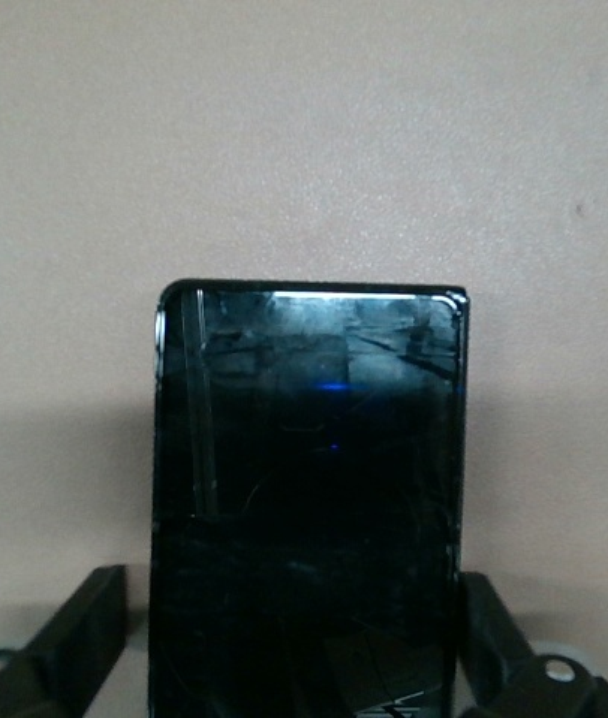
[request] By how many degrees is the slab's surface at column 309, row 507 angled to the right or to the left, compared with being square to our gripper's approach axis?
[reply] 0°.
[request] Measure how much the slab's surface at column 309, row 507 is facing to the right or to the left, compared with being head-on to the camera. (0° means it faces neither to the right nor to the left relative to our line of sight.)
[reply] 2° left.
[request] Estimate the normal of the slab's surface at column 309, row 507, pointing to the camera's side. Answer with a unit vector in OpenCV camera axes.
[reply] (-0.04, 0.01, -1.00)
